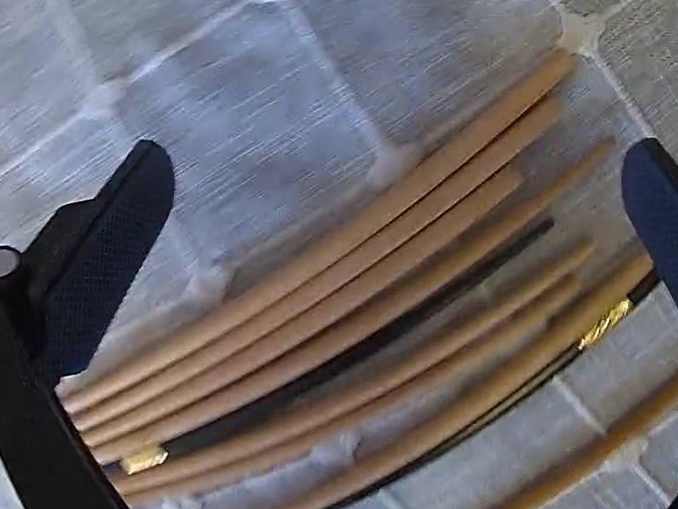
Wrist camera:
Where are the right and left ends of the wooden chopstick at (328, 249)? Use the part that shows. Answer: (572, 56) and (67, 408)
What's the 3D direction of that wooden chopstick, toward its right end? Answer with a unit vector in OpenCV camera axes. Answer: x=0.79, y=-0.58, z=-0.21
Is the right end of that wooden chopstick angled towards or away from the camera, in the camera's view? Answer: towards
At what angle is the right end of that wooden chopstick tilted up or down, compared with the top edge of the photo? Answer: up by 35°
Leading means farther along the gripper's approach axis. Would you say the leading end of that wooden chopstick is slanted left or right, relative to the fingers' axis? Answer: right
